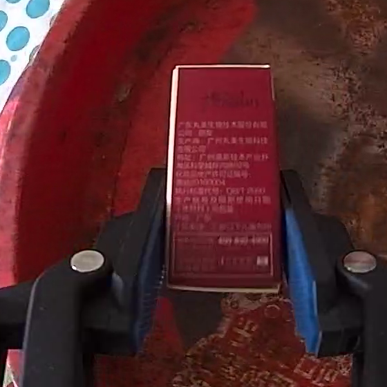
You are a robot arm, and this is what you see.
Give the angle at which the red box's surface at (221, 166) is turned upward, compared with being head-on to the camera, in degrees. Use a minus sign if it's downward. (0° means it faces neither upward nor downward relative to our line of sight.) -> 16
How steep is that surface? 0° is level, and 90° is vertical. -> 8°.
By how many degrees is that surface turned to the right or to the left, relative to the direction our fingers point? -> 0°.
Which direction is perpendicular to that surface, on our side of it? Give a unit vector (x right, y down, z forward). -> (-0.04, -0.22, -0.97)
